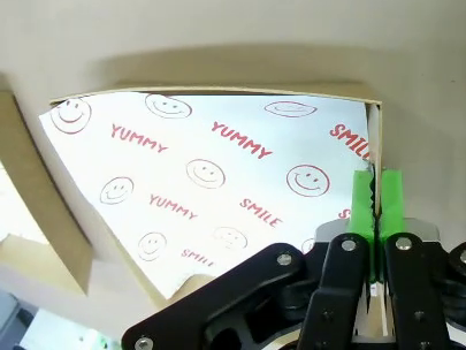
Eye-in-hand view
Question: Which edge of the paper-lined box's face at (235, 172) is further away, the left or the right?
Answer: left

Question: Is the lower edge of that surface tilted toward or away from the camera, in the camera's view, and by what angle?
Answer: 45 deg away

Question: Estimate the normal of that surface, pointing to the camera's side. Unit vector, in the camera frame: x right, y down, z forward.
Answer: [-0.28, 0.68, -0.68]

